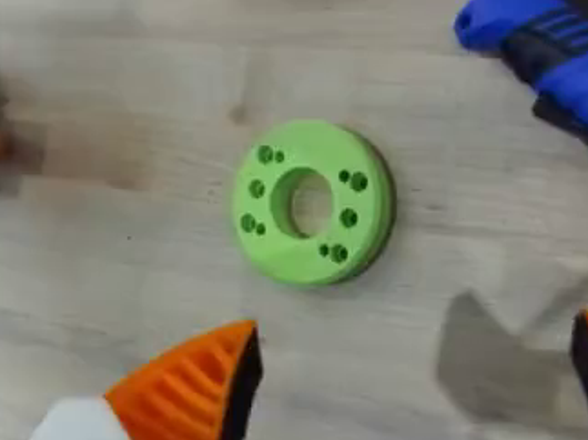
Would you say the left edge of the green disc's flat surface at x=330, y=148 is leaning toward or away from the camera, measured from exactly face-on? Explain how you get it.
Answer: Normal (right, down, forward): x=-0.48, y=-0.07, z=-0.87
Result: Away.
